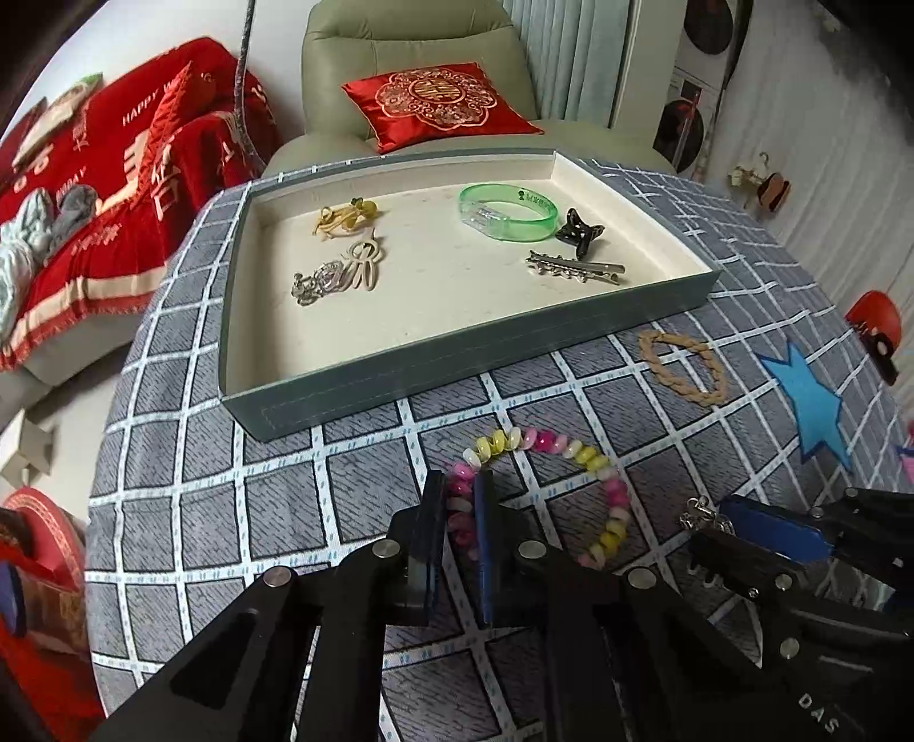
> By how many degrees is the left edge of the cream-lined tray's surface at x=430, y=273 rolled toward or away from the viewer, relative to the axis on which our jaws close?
Toward by 2°
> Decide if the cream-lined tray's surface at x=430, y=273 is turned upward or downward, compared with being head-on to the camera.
Up
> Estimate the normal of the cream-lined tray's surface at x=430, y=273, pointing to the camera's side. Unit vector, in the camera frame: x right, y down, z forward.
(0.05, -0.61, -0.79)
